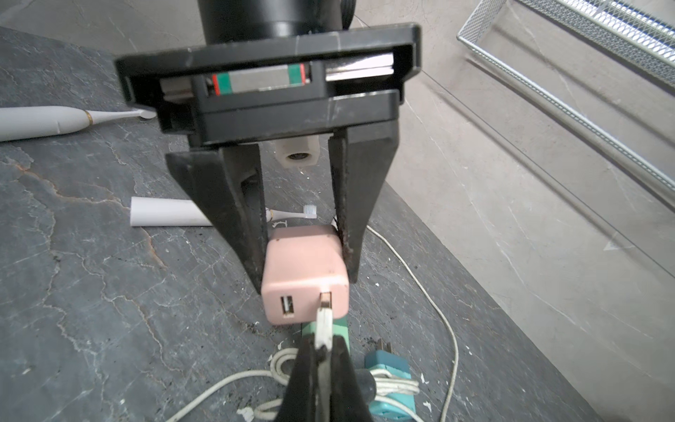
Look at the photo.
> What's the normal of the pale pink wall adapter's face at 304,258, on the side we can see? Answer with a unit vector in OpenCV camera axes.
x=-0.01, y=-0.80, z=-0.59
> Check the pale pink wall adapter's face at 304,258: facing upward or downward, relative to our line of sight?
Upward.
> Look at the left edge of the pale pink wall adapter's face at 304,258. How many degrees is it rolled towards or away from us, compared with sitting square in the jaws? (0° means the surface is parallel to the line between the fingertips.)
Away from us by 2°.
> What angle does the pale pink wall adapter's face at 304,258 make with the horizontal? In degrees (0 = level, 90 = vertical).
33°.
